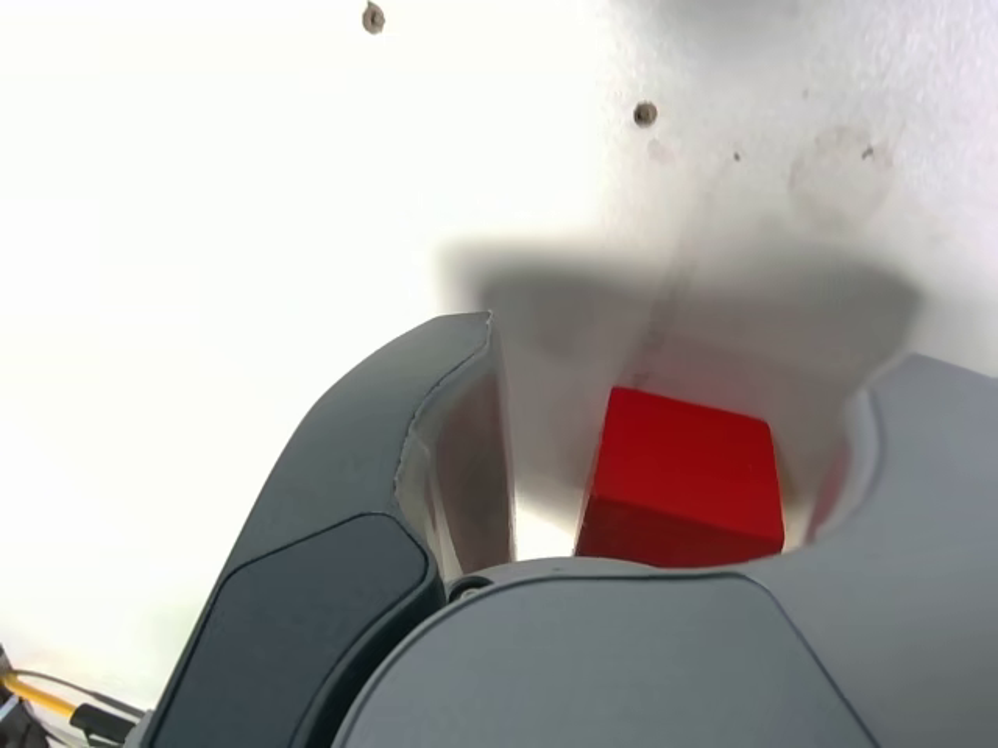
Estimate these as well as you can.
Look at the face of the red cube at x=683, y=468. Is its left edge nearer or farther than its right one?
nearer
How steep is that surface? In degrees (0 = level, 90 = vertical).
83 deg
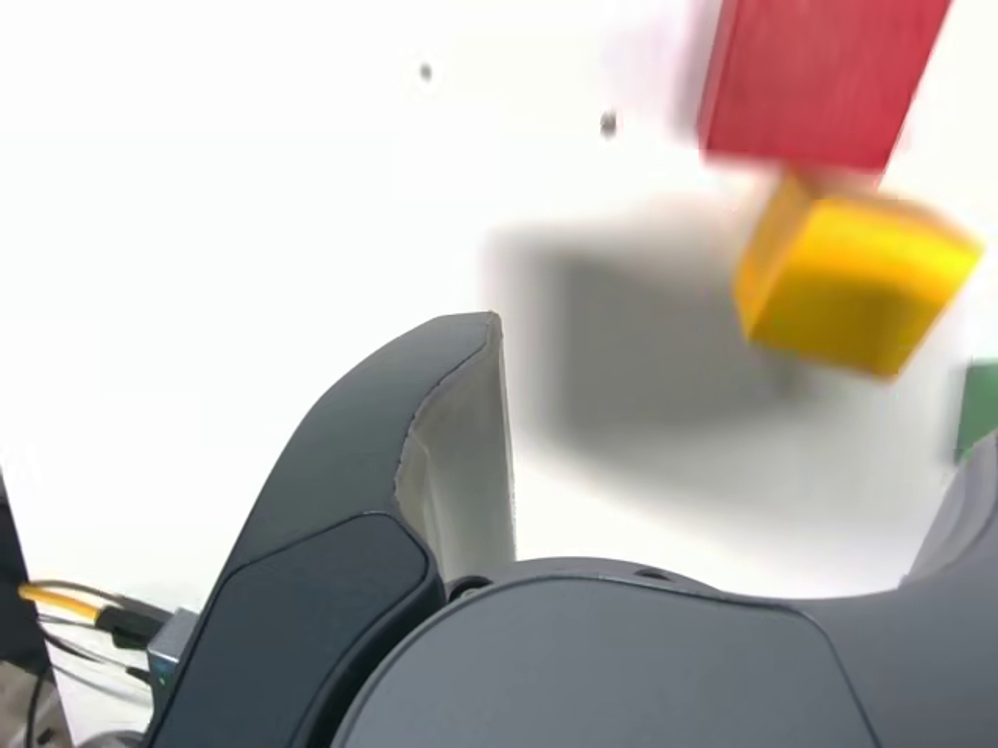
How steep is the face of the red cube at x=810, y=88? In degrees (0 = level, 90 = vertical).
6 deg
